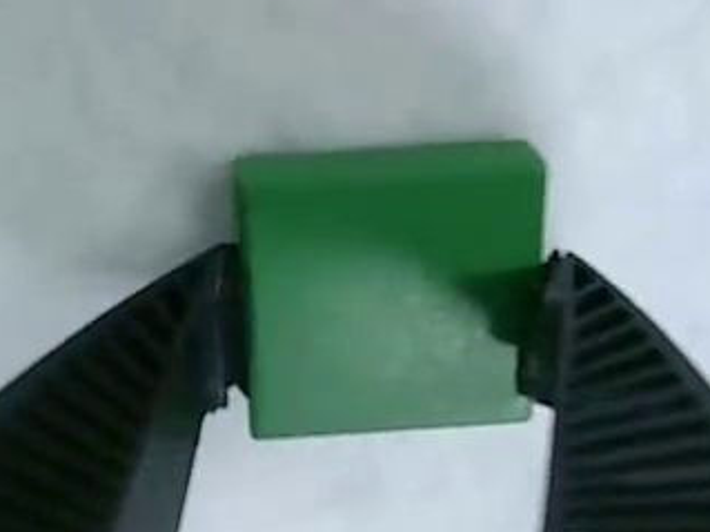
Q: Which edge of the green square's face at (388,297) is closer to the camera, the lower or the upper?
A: upper
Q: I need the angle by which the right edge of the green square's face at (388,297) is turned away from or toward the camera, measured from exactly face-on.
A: 9 degrees away
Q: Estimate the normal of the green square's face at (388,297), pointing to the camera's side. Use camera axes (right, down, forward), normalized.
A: x=0.12, y=0.44, z=-0.89
